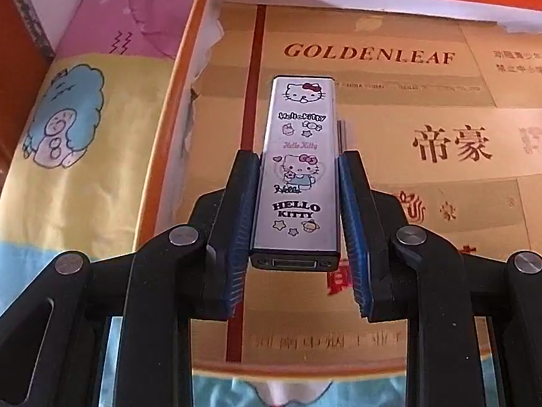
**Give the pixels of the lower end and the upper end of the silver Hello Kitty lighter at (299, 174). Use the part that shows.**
(295, 272) and (303, 75)

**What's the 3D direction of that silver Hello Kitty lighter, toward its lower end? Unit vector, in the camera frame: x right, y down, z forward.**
[-0.08, 0.87, -0.49]

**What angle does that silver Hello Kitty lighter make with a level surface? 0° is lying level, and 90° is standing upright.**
7°

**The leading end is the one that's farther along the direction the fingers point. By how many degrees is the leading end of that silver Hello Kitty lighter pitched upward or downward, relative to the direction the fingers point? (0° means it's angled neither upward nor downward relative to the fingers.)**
24° up

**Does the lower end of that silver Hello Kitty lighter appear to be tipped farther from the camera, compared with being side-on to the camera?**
No

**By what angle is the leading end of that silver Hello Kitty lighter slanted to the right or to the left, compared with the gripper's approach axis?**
3° right

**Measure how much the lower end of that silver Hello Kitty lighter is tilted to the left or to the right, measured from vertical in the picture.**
3° left

